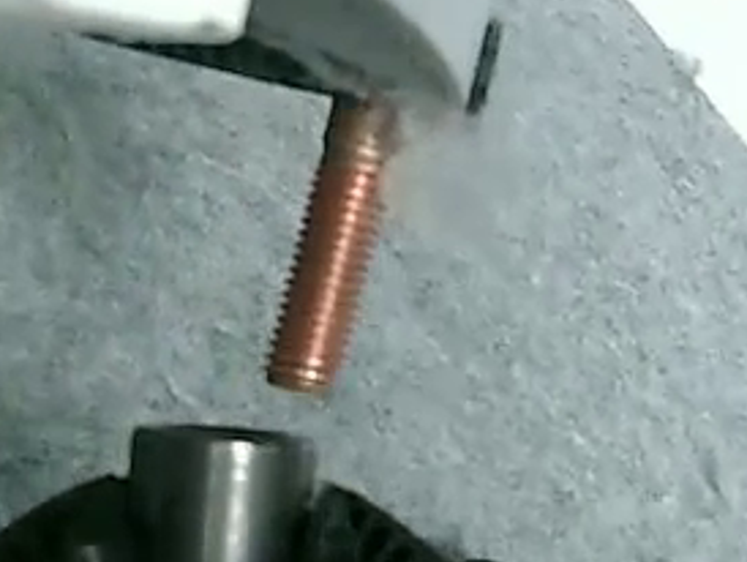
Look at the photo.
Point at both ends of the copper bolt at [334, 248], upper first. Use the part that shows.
[370, 101] and [299, 393]

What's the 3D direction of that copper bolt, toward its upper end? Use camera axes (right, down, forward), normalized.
x=0.24, y=-0.97, z=-0.03

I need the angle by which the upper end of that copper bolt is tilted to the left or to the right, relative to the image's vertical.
To the right by 14 degrees

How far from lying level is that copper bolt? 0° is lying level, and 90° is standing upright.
45 degrees

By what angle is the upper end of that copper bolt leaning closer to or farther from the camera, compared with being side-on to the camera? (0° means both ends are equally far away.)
Closer to the camera by 1 degree

